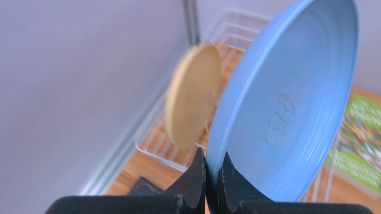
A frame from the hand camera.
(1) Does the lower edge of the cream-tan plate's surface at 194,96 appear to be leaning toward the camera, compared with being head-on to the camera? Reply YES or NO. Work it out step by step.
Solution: Normal (right, down, forward): (0.87, 0.30, -0.40)
Result: NO
